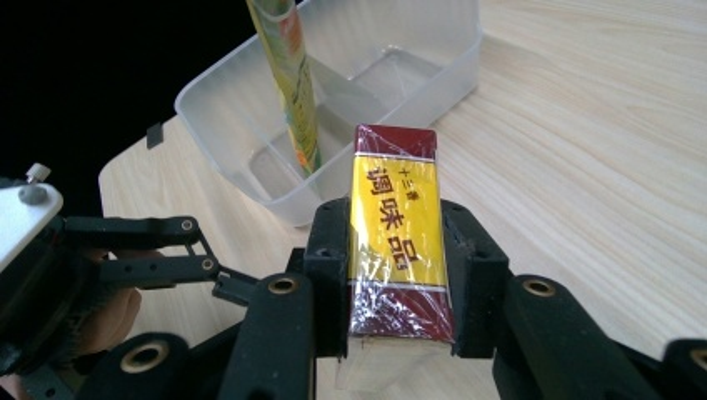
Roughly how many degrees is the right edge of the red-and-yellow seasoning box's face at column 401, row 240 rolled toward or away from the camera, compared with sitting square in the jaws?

away from the camera by 3°

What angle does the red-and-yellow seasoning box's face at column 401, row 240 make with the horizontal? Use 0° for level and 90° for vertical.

22°

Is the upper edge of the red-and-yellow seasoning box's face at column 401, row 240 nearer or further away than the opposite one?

further away

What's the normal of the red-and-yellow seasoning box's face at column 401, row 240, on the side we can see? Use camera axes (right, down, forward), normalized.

(0.06, -0.53, -0.84)

